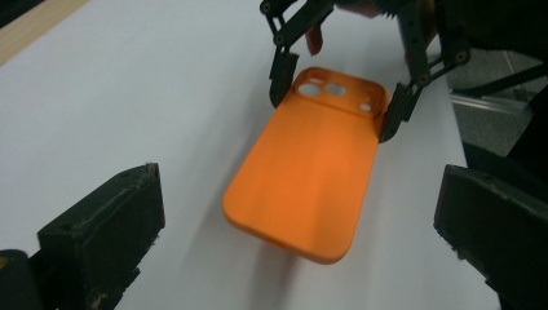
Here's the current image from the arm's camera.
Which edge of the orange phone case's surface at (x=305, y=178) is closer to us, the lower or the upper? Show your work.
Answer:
Normal (right, down, forward): x=0.04, y=-0.60, z=-0.80
Result: lower
